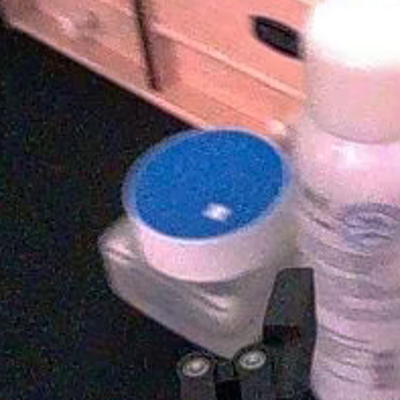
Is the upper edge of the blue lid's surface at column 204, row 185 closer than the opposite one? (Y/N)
N
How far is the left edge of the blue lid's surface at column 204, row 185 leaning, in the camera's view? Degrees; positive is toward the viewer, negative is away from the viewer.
-13
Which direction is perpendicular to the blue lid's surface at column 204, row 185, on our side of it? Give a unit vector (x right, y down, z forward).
(-0.16, -0.70, -0.69)
